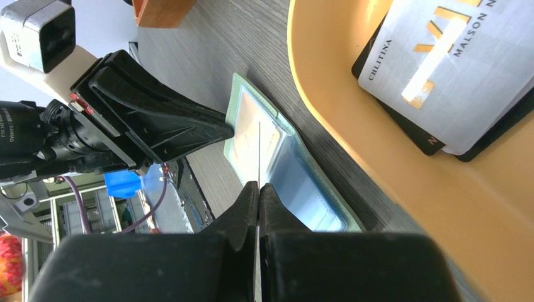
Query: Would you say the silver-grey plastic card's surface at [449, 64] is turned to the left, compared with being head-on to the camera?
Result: Yes
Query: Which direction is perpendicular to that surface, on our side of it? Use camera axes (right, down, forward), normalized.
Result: (-0.83, 0.19, -0.53)
